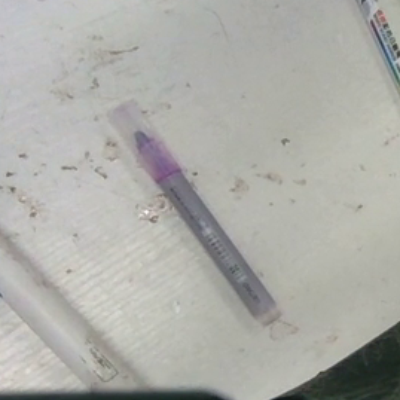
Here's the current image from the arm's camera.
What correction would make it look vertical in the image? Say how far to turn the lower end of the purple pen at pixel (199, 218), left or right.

turn it left by 36 degrees

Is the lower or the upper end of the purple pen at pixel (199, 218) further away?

the upper end

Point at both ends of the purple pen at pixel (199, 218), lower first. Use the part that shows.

(273, 321) and (118, 106)

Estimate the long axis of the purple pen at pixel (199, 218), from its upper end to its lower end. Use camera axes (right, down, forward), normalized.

(0.53, 0.82, -0.20)

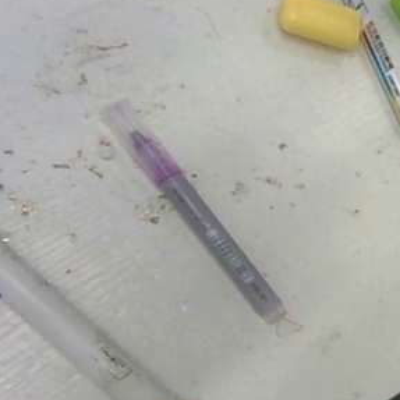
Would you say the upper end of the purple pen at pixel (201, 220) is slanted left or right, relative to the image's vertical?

left

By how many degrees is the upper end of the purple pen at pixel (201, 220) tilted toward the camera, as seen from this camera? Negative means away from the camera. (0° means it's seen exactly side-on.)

-7

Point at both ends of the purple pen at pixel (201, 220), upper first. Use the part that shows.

(111, 105) and (279, 320)

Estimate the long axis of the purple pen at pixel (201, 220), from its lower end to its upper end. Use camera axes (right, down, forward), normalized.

(-0.55, -0.82, 0.14)

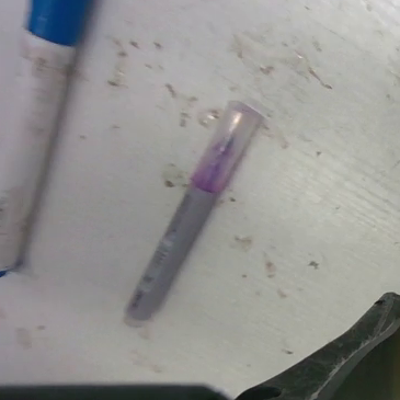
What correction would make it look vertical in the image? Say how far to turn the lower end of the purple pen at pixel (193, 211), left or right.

turn it right by 28 degrees

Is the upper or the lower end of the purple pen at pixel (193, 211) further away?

the lower end

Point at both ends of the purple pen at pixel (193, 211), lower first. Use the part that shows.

(134, 324) and (248, 106)

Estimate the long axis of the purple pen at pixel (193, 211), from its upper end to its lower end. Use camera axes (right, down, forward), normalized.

(-0.39, 0.81, 0.44)

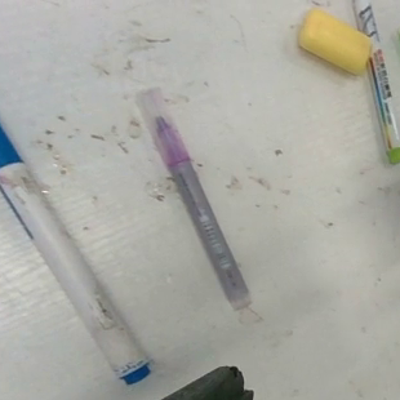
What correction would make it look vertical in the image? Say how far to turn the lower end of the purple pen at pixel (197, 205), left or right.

turn it left by 25 degrees

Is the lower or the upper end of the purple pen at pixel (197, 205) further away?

the upper end

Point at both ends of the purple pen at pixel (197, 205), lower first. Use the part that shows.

(244, 307) and (145, 90)

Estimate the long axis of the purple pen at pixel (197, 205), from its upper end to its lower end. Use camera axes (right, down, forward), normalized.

(0.38, 0.91, -0.14)

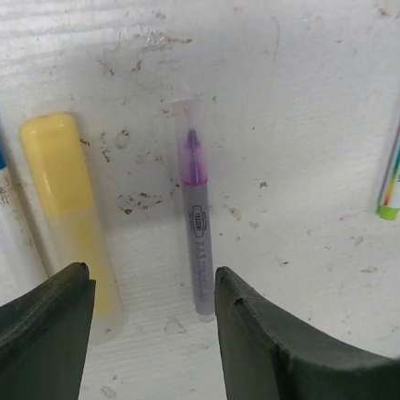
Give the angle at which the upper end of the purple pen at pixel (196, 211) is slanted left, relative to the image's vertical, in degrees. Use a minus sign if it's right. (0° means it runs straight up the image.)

5

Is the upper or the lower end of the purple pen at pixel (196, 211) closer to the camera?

the upper end

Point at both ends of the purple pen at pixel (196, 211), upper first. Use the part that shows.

(186, 99) and (206, 321)

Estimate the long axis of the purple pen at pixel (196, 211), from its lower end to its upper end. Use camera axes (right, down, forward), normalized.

(-0.08, -0.95, -0.30)

